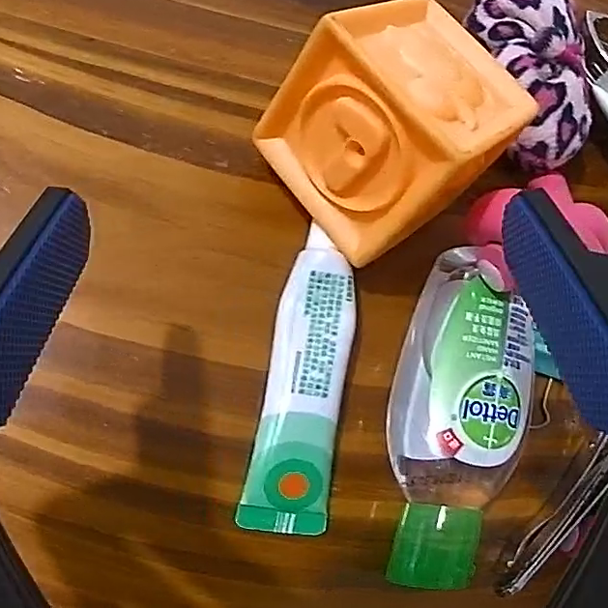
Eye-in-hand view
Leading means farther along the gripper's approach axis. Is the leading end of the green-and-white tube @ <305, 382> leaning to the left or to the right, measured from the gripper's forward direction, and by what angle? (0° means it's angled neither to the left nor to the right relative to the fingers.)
12° right
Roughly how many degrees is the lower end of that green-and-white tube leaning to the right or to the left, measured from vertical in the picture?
10° left
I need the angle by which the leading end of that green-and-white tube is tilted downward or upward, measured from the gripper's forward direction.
34° up
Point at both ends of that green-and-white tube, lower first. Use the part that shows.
<276, 534> and <331, 227>
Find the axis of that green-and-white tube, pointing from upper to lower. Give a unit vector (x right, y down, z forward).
(-0.16, 0.96, -0.24)
